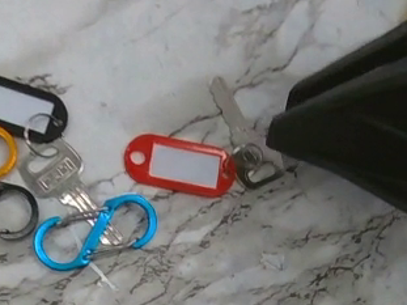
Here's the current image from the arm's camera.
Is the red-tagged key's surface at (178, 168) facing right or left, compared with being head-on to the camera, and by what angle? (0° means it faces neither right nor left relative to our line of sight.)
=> right by 13°
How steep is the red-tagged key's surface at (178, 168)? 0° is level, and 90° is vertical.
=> 3°
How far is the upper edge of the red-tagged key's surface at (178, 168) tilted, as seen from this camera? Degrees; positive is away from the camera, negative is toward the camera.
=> 19
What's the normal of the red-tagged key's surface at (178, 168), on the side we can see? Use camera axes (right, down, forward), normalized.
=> [0.26, -0.33, -0.91]
